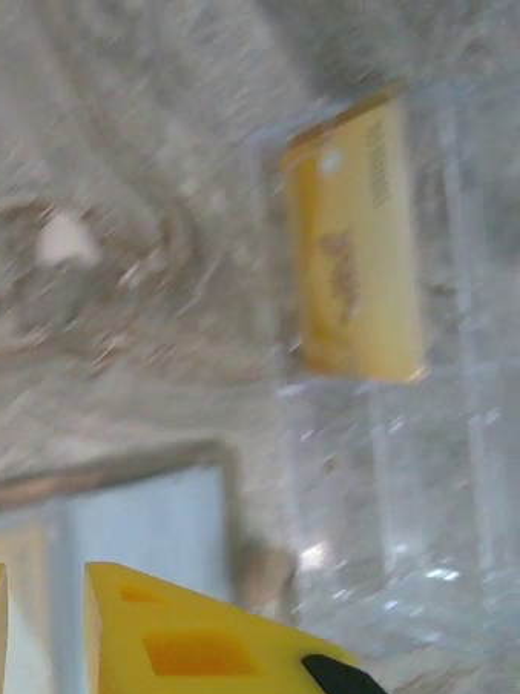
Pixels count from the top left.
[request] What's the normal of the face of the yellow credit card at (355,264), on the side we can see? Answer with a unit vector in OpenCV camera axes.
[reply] x=-0.80, y=0.13, z=-0.59
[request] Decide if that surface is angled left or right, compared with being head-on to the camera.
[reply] left
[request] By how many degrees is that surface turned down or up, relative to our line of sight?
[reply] down by 5 deg
